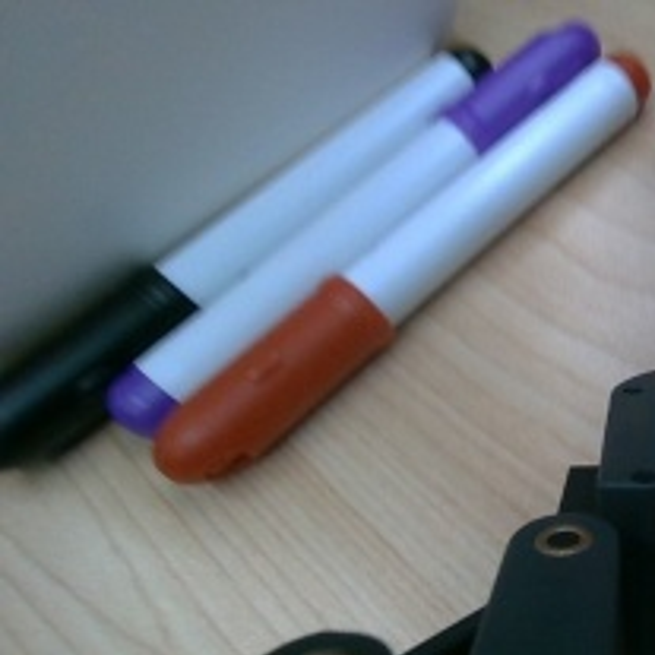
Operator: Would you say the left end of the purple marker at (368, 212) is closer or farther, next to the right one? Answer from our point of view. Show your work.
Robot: Ends: left (116, 420); right (591, 29)
Axis, right to left (right, down, forward): [-0.71, 0.70, -0.08]
Result: Closer
